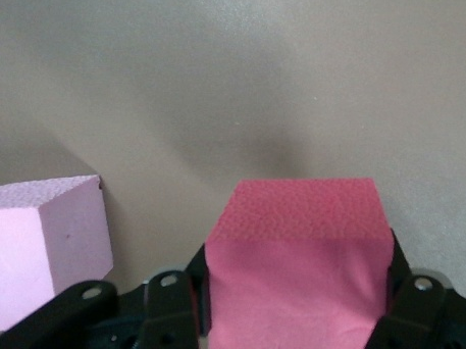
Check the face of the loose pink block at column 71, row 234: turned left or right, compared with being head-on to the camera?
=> right
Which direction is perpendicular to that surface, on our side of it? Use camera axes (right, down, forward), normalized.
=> x=0.97, y=-0.11, z=-0.21
